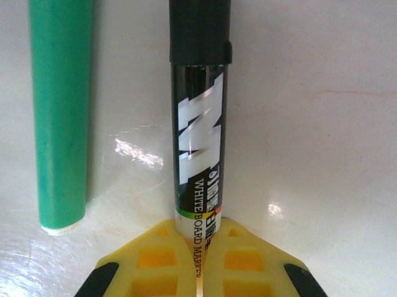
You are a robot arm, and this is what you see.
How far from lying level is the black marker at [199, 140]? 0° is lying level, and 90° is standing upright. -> 2°
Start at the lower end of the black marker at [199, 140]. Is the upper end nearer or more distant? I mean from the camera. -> nearer
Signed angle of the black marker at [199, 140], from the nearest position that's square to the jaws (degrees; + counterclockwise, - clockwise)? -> 0
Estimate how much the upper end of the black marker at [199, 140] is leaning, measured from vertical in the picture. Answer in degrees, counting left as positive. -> 0
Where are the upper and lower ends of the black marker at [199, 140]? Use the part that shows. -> [199, 0] and [199, 276]
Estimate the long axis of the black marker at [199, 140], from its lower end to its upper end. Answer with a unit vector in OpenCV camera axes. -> (0.00, -0.94, -0.33)
